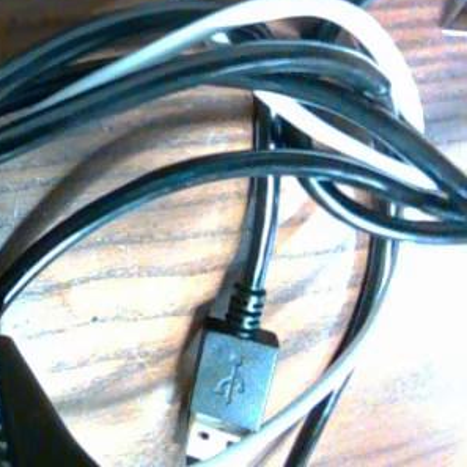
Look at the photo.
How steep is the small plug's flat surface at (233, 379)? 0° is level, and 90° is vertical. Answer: 25°
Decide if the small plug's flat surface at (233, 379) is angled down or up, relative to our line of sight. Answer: Down
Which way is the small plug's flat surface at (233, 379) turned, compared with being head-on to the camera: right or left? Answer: Right
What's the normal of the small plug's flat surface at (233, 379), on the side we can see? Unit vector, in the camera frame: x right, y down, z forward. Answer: [0.31, 0.40, -0.86]
